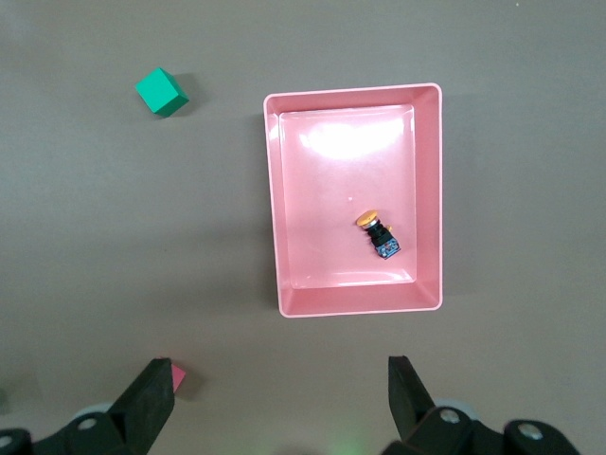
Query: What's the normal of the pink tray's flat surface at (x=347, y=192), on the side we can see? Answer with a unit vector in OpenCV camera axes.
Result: [-0.03, 0.17, -0.98]
